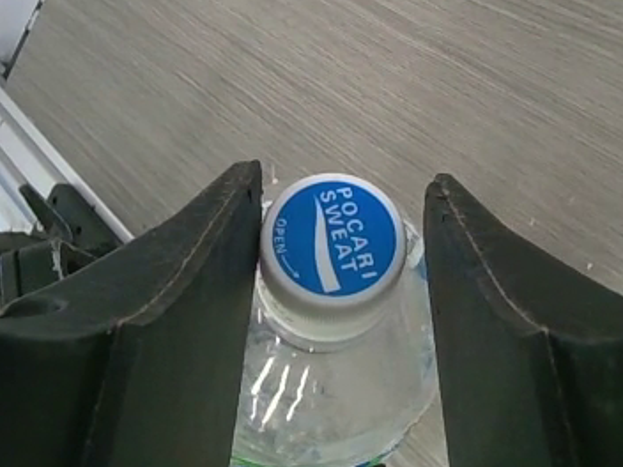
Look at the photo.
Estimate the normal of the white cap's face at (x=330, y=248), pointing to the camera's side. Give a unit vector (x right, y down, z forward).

x=0.02, y=-0.47, z=-0.88

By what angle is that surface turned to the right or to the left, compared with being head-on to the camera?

Right by 3°

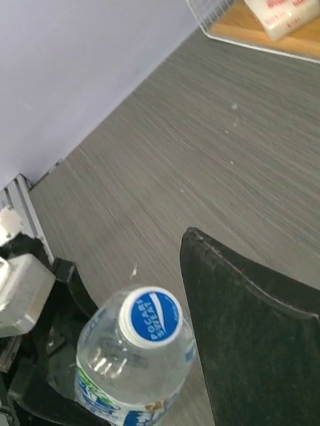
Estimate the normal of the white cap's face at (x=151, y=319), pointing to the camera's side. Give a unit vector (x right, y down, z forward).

x=0.30, y=-0.18, z=-0.94

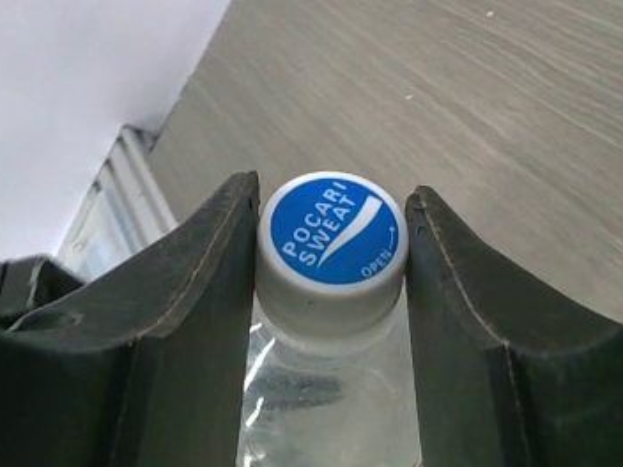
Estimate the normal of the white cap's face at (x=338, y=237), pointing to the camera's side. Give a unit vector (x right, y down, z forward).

x=0.01, y=-0.58, z=-0.81

